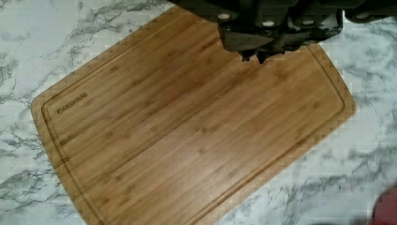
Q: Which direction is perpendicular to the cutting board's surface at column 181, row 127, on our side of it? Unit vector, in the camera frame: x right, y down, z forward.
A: [-0.01, -0.16, -0.99]
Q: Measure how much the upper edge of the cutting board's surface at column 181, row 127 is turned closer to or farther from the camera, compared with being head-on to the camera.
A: 6 degrees farther
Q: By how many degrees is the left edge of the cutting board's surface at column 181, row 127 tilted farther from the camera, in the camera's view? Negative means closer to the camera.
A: 4
